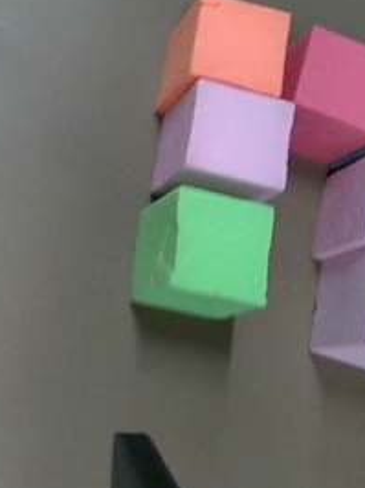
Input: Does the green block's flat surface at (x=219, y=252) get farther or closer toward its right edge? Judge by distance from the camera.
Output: Farther.
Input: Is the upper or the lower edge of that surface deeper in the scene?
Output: Upper.
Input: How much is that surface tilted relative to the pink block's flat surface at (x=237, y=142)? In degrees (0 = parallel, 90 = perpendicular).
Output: 1 degree.
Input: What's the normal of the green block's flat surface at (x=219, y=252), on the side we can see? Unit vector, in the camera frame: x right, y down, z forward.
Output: (0.39, -0.21, -0.90)
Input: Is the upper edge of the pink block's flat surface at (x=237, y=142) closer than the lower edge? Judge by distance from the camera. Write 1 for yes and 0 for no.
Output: 0
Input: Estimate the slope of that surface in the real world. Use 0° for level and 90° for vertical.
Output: 1 degree.
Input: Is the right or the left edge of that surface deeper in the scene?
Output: Right.
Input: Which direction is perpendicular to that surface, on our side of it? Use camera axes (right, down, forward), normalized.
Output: (0.39, -0.20, -0.90)
